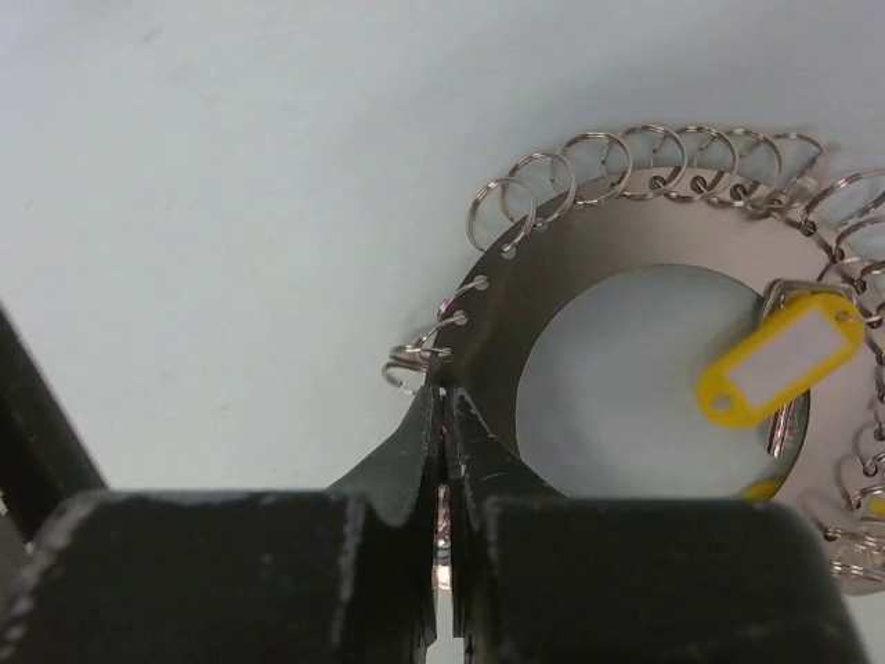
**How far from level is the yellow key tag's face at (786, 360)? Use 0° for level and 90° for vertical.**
4 degrees

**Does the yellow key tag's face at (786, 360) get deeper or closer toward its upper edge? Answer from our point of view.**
closer

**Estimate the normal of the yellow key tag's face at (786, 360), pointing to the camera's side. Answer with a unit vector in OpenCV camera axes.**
x=-0.14, y=0.13, z=-0.98

